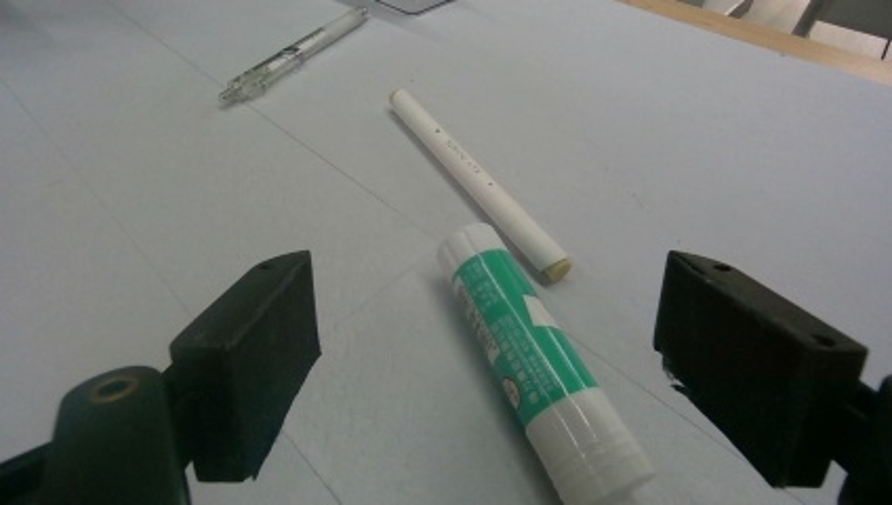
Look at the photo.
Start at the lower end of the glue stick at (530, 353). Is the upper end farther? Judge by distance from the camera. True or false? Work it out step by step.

Ends: upper (461, 228); lower (611, 502)
Axis, lower to upper (right, down, forward): [-0.37, -0.73, 0.57]
Result: True.

